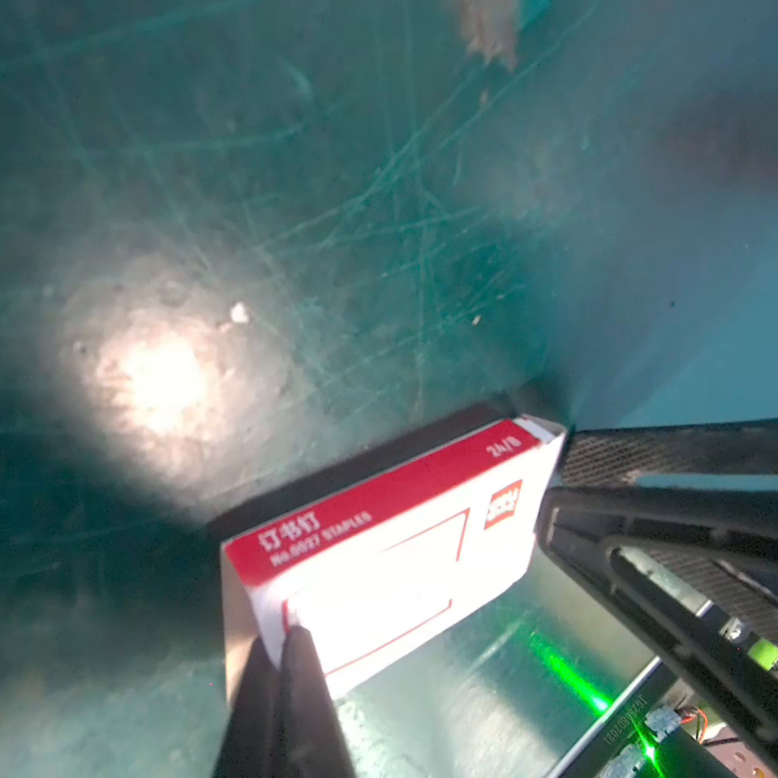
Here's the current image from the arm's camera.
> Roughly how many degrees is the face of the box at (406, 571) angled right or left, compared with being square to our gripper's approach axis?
30 degrees right
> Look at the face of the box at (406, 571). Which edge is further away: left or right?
the right edge
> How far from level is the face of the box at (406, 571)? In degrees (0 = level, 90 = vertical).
1 degree
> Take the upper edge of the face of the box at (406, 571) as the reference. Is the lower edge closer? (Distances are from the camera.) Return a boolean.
false
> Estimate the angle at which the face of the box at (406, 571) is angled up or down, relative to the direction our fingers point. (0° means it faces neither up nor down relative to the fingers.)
0 degrees
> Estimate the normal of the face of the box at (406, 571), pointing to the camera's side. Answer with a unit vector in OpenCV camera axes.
[0.65, 0.45, -0.62]
